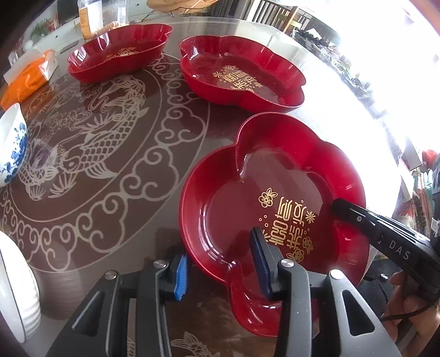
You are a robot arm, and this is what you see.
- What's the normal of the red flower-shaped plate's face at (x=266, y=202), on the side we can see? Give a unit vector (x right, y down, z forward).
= [0.20, -0.35, -0.92]
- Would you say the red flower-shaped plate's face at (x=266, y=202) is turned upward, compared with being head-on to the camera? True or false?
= true
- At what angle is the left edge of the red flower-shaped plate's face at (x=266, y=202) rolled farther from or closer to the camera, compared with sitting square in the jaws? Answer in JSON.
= {"direction": "closer", "degrees": 12}
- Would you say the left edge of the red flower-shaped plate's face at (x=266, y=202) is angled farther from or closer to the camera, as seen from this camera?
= closer
